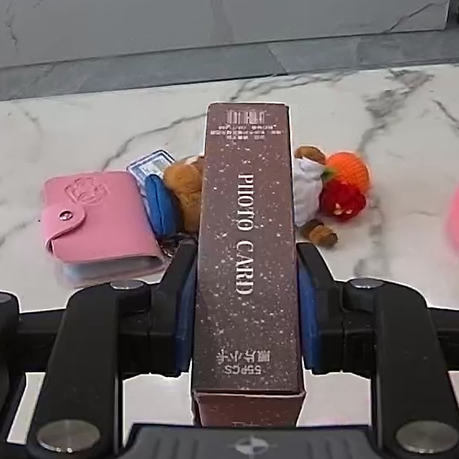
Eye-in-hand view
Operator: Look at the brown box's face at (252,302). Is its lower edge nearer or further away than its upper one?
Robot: nearer
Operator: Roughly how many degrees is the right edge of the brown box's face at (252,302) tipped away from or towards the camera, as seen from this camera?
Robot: towards by 1 degree
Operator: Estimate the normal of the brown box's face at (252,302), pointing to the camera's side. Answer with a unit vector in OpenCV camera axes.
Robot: (-0.04, -0.55, -0.83)
